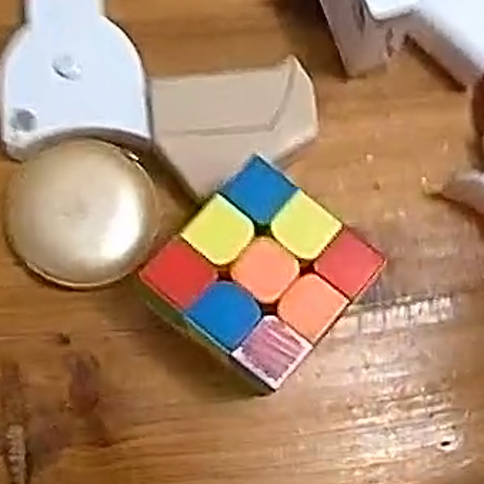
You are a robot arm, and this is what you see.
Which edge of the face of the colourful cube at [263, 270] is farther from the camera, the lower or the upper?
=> The upper edge.
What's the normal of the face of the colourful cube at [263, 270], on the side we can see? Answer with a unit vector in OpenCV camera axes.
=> [0.07, -0.20, -0.98]
